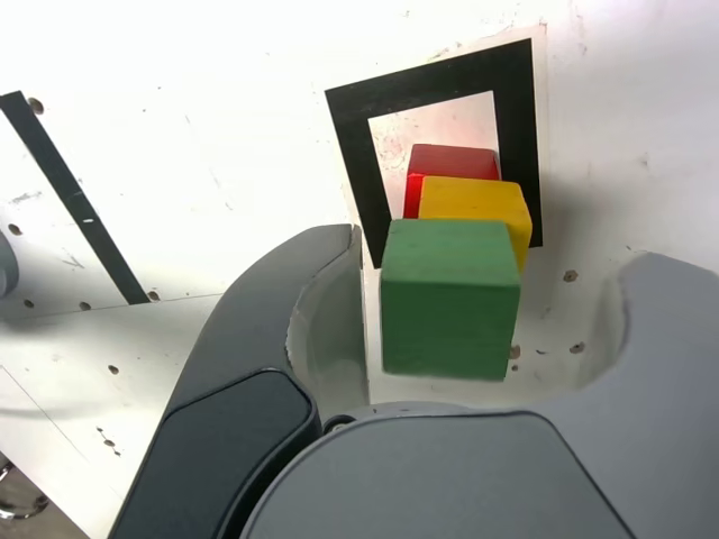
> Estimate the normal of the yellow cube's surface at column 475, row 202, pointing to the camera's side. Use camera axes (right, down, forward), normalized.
(-0.02, -0.81, -0.58)
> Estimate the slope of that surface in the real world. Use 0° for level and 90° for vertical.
87 degrees.
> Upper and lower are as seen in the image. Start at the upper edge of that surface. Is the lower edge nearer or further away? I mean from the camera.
Nearer.
